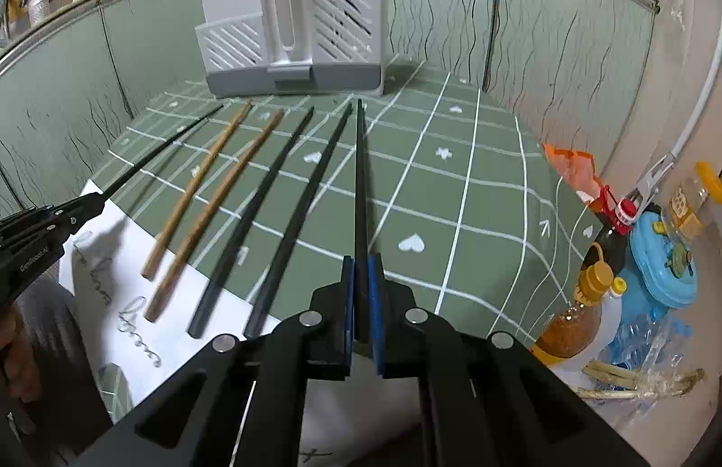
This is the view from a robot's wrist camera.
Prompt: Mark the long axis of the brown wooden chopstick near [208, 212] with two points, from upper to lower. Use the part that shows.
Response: [282, 111] and [150, 321]

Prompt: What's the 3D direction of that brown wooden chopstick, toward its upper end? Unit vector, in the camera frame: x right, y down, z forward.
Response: (0.18, -0.79, 0.59)

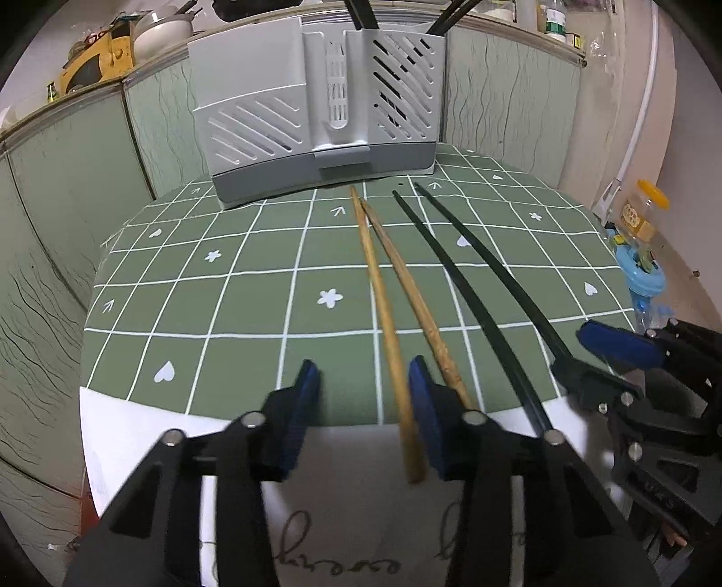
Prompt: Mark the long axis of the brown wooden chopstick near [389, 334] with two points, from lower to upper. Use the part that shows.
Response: [420, 482] and [353, 185]

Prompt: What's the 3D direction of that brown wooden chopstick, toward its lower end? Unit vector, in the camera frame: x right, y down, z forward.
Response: (0.13, 0.72, -0.68)

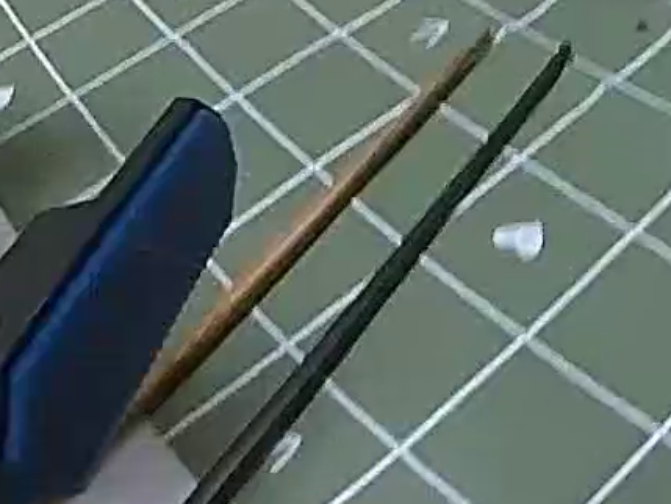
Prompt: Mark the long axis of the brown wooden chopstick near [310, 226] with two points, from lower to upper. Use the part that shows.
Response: [131, 417] and [490, 30]

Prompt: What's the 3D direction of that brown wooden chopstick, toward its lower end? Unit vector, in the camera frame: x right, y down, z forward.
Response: (-0.62, 0.70, -0.35)

